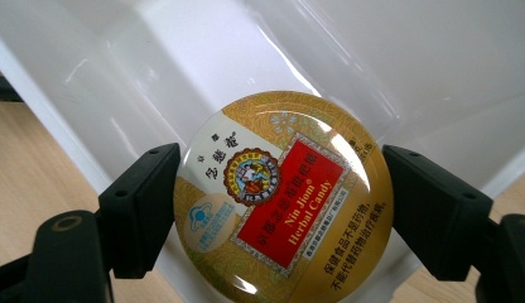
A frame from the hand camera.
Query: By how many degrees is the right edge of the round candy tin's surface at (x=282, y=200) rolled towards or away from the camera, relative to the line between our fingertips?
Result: towards by 2°
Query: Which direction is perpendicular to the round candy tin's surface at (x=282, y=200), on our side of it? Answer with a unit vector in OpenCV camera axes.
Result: (-0.01, -0.04, -1.00)
